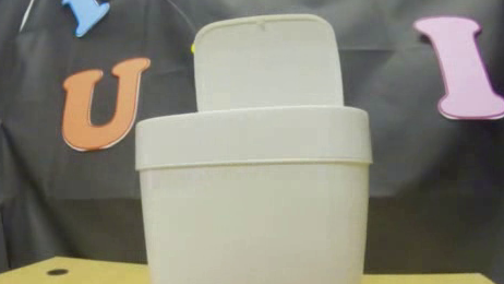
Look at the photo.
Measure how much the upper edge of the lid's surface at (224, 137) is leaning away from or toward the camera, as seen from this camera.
away by 8 degrees
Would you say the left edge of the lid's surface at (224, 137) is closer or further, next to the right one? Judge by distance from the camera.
further
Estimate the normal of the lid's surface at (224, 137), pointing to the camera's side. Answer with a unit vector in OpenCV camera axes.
x=-0.17, y=-0.12, z=-0.98
